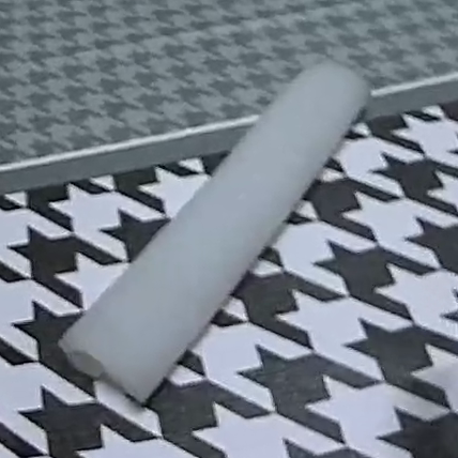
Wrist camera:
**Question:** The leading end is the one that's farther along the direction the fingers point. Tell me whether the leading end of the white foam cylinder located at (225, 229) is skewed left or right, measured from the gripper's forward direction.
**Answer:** Right

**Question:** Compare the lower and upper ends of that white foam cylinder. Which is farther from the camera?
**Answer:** Upper

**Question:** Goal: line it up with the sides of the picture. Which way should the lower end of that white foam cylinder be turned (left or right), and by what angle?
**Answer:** Turn it right by 40 degrees

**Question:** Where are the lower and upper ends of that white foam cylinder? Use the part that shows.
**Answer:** (93, 382) and (352, 69)

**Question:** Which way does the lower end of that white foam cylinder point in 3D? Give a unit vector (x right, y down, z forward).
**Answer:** (-0.56, 0.69, -0.45)

